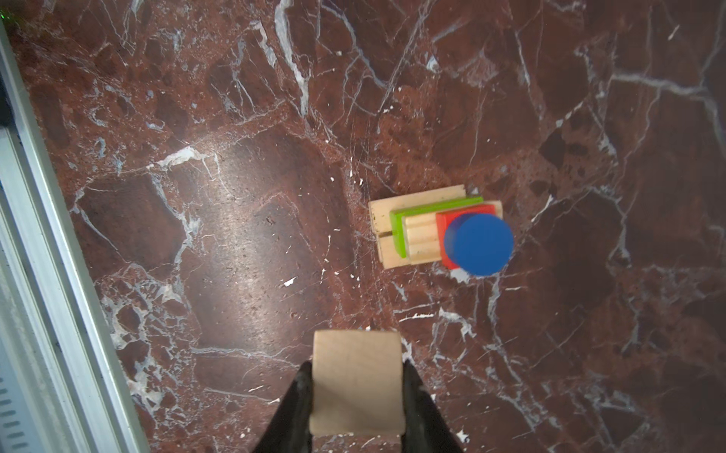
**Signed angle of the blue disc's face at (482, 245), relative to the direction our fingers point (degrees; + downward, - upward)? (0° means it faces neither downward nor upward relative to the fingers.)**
-21

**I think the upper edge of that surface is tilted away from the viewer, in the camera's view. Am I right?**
Nope

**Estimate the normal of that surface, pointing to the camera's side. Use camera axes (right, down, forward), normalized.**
x=0.03, y=0.10, z=-0.99

